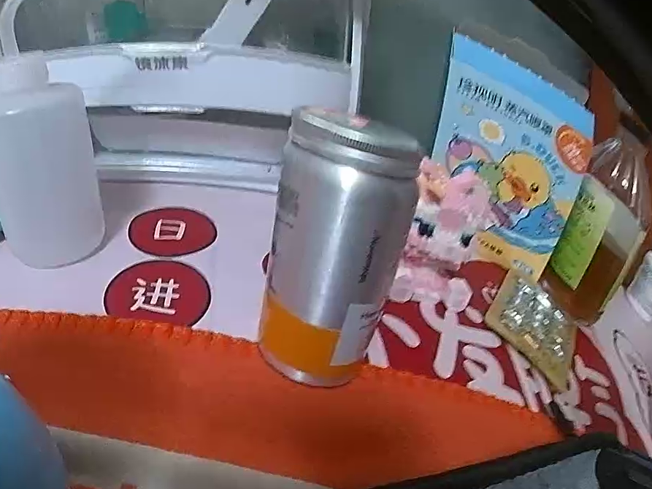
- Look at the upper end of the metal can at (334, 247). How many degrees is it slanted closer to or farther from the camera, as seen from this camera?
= closer by 26 degrees
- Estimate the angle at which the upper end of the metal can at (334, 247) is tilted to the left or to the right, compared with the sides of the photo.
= right by 12 degrees
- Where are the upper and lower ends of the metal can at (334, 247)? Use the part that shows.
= (356, 115) and (298, 381)
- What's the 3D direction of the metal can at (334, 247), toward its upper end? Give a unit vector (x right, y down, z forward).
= [0.23, -0.89, -0.40]
